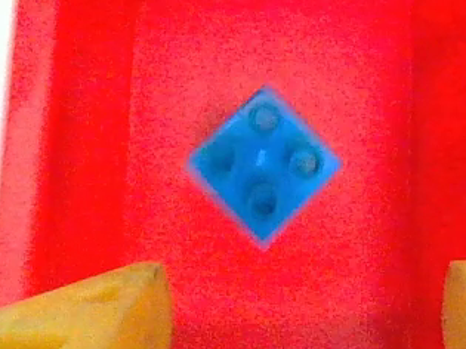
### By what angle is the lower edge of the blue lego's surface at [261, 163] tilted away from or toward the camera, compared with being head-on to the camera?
1 deg toward

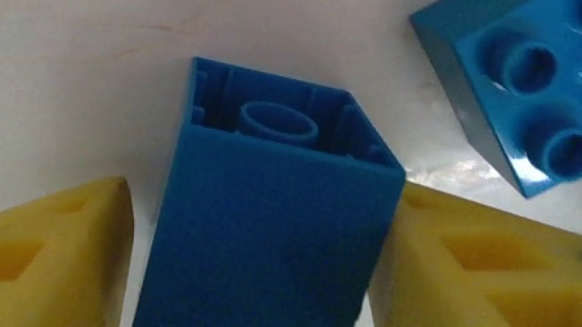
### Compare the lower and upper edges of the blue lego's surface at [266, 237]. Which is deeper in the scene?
Lower

